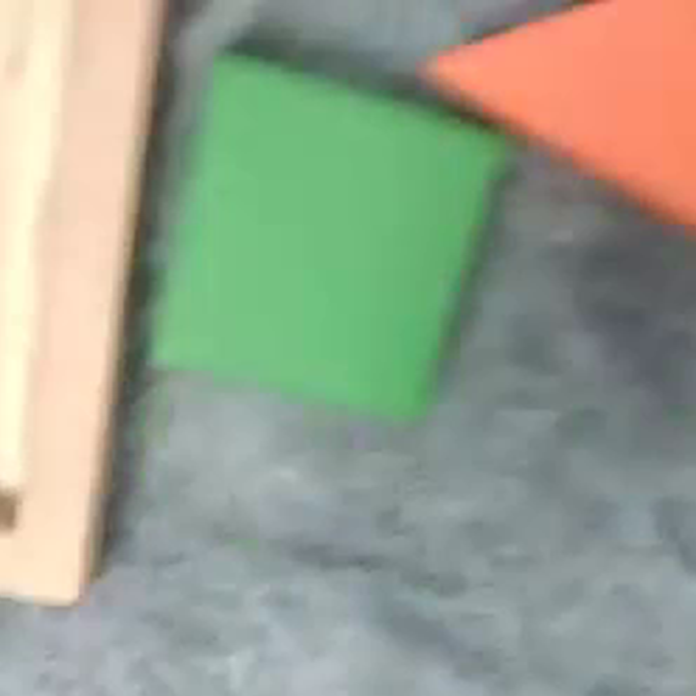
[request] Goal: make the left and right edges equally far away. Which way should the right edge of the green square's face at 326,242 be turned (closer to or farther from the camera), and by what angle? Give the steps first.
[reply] Normal (right, down, forward): (-0.01, 0.19, -0.98)
Result: Turn it farther from the camera by 2 degrees
